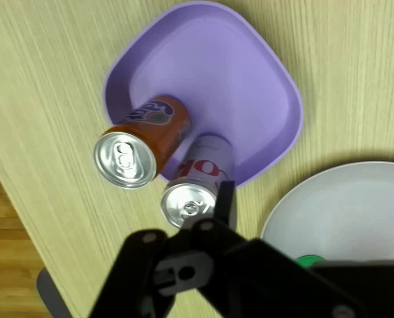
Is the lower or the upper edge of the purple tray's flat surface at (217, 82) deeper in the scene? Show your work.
Normal (right, down, forward): (-0.25, 0.45, -0.86)
Result: The lower edge

